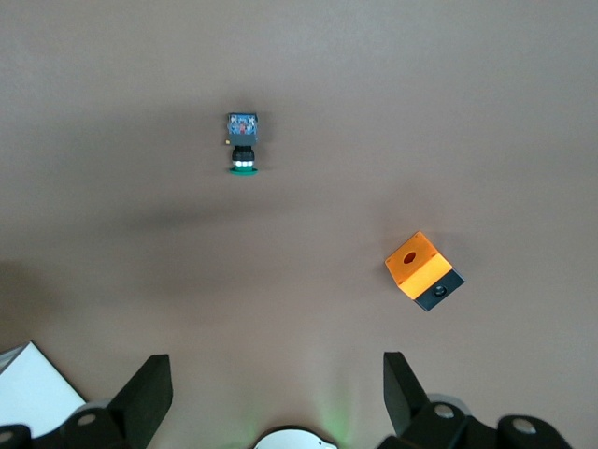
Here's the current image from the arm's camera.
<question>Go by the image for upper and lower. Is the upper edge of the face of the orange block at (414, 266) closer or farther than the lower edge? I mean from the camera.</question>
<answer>Farther.</answer>
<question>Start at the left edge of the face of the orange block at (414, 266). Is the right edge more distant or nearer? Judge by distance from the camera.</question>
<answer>Nearer.</answer>
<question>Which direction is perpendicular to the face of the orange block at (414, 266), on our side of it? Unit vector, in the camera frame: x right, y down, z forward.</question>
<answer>(-0.72, -0.63, -0.29)</answer>
